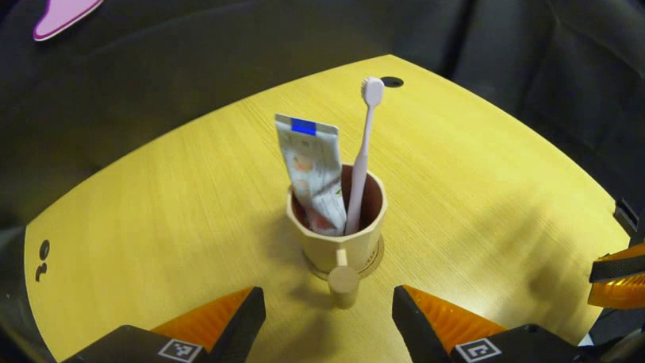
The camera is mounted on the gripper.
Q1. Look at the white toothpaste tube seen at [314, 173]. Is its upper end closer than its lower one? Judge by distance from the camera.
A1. Yes.

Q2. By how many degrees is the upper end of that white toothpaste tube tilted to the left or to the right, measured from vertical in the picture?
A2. To the left by 16 degrees.

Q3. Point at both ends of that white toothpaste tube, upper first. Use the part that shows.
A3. [296, 109] and [332, 237]

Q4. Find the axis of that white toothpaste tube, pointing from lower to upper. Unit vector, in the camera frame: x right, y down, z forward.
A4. (-0.18, -0.79, -0.58)

